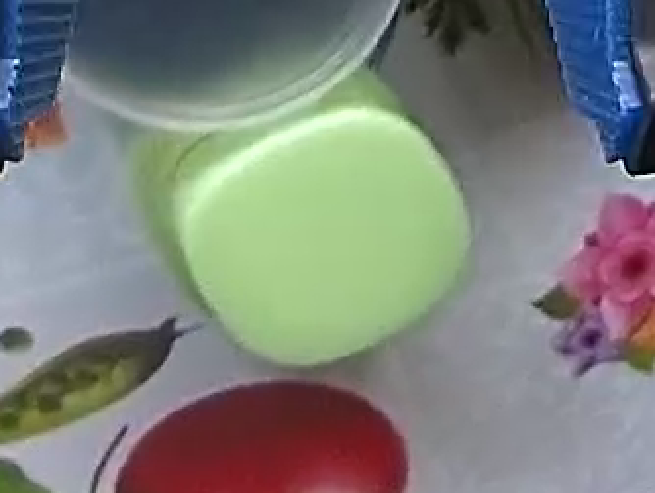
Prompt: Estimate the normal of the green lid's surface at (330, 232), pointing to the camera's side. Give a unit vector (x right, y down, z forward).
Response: x=0.28, y=0.35, z=-0.90

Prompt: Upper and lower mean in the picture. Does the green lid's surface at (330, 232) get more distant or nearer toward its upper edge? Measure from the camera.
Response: Nearer.

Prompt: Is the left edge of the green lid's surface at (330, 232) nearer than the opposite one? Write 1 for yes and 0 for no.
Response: 1

